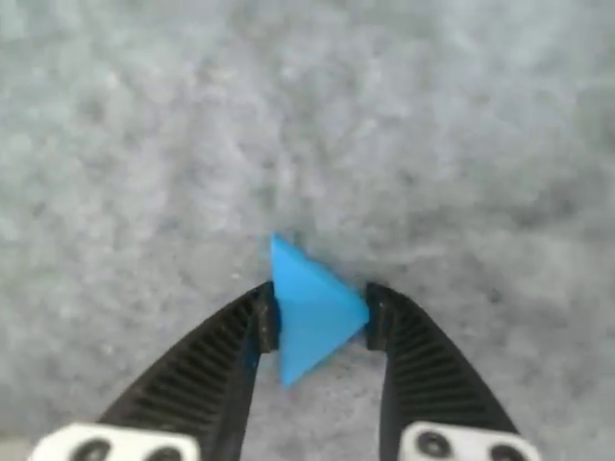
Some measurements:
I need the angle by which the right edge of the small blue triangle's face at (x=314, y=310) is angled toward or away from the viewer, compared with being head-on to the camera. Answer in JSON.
{"direction": "away", "degrees": 2}
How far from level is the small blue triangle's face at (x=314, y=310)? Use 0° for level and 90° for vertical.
12 degrees
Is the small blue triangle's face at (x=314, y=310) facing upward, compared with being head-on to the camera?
no
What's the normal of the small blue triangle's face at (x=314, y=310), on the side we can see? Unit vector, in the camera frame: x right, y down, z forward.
[0.01, 0.28, -0.96]
